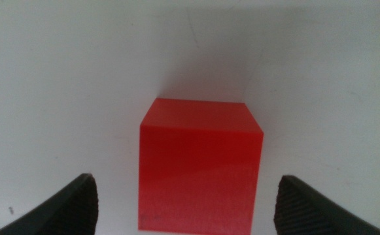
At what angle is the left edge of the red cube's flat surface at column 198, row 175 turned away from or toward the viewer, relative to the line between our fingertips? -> 4° away from the viewer
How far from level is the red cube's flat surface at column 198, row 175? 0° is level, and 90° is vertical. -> 2°
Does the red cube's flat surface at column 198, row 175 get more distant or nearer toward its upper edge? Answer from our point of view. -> Nearer
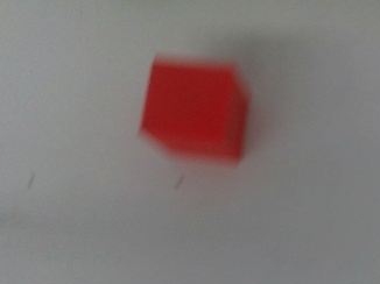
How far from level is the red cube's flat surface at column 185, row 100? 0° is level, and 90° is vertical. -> 7°
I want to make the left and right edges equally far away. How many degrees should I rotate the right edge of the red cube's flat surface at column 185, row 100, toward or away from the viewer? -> Turn it 13° away from the viewer
